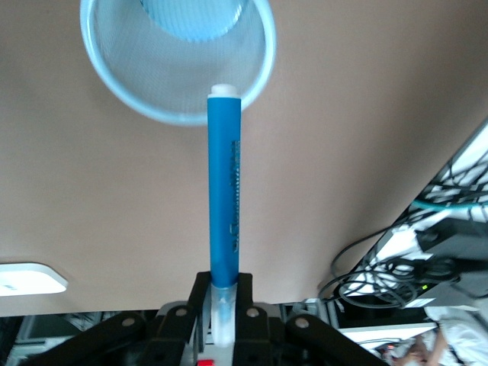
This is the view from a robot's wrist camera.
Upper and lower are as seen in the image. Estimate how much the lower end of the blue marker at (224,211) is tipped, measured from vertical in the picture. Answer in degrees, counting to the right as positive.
-1
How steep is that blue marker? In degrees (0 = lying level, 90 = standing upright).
37 degrees
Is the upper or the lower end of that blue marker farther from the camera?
the lower end
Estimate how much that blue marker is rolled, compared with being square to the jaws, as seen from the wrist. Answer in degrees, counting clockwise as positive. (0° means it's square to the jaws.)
2
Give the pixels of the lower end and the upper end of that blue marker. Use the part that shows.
(223,346) and (226,84)
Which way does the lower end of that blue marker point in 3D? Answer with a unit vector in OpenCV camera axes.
[-0.03, 0.97, 0.26]
